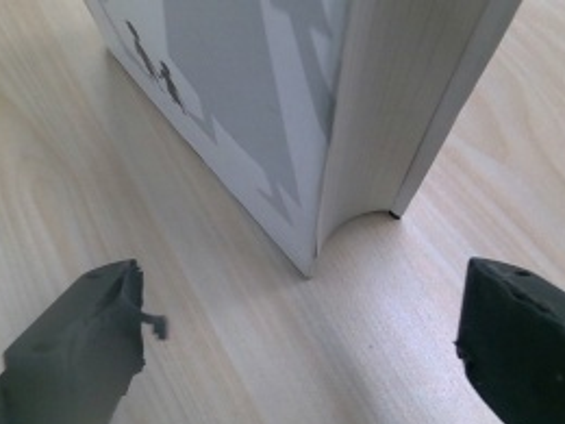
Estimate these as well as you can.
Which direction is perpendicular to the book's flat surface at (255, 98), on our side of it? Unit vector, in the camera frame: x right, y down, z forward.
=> [-0.76, 0.57, -0.31]
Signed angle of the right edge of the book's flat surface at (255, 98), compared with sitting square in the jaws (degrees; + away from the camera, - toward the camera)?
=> -50
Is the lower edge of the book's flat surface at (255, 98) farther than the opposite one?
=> yes
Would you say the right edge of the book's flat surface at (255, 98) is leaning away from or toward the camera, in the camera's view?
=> toward
